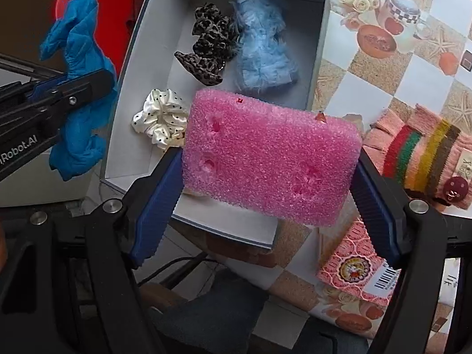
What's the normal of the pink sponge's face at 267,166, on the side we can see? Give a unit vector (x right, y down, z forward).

x=-0.25, y=0.36, z=-0.90

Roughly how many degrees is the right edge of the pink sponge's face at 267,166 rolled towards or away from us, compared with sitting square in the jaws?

towards by 8 degrees

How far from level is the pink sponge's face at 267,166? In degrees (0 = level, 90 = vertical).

12 degrees

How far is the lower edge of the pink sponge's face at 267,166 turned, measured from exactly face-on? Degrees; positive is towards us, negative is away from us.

-19

